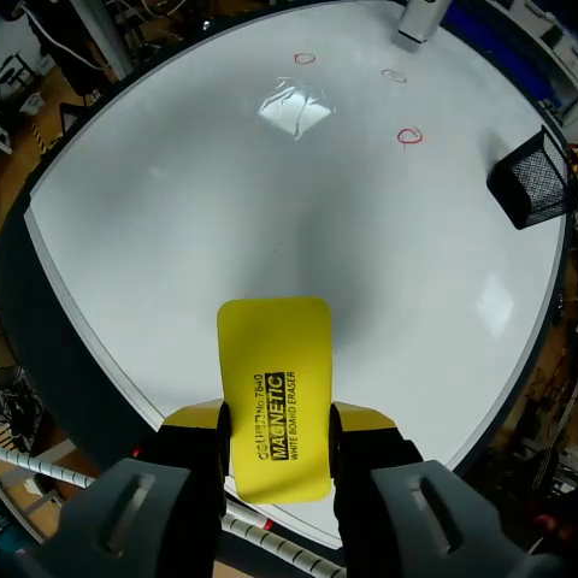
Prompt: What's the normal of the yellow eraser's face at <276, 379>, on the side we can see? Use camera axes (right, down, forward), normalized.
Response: x=0.06, y=-0.18, z=-0.98

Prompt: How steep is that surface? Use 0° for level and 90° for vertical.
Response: 5 degrees

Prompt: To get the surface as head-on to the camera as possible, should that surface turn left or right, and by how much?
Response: Turn it 1 degree left

